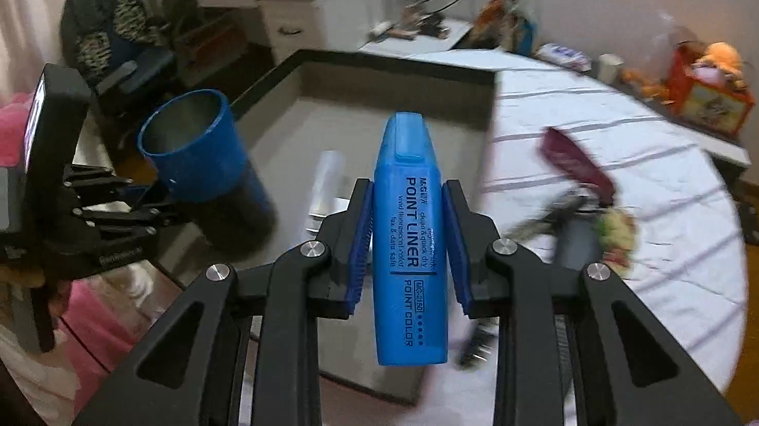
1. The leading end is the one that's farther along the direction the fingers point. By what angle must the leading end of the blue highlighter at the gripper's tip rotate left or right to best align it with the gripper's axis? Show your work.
Ends: upper (403, 112); lower (411, 366)
Axis, lower to upper (right, down, forward): [0.01, -0.94, 0.35]
Fingers: [0.07, -0.55, 0.83]
Result: turn it right by 2 deg
